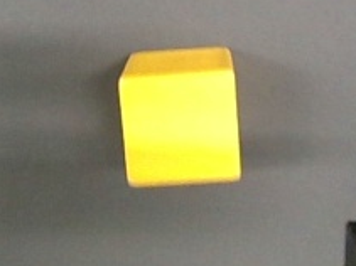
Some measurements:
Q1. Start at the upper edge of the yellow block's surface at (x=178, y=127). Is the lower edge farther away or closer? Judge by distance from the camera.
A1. farther away

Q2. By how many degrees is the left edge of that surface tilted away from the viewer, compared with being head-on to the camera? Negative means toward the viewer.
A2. 1

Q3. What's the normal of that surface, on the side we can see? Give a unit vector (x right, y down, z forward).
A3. [-0.01, 0.30, -0.95]

